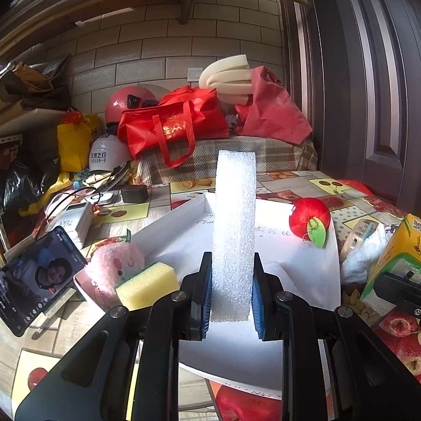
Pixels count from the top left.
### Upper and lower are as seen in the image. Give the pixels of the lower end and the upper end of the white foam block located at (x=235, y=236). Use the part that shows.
(x=231, y=322) and (x=238, y=150)

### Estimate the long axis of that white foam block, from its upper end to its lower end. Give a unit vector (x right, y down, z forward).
x=-0.05, y=0.99, z=-0.09

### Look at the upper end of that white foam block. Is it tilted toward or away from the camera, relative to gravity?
away

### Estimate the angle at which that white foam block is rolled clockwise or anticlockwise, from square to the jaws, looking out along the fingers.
2 deg clockwise

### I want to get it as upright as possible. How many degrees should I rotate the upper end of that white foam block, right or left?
turn it 3 deg left

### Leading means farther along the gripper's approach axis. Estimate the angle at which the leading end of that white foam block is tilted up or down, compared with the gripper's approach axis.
70 deg up

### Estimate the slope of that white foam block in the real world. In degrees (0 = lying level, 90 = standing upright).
60 deg

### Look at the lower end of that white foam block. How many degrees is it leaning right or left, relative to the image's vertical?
2 deg left

